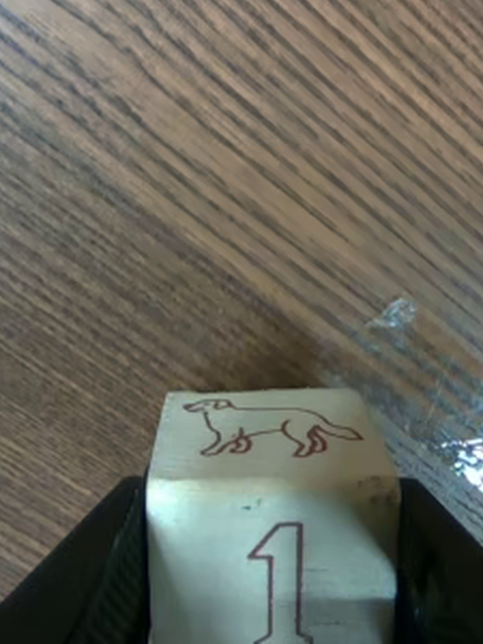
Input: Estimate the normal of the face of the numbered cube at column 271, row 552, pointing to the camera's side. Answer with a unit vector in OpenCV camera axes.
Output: [0.03, 0.21, -0.98]
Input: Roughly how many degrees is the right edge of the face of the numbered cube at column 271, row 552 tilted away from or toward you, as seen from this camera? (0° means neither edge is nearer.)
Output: 5° away
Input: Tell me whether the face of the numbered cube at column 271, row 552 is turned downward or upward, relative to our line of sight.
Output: Down
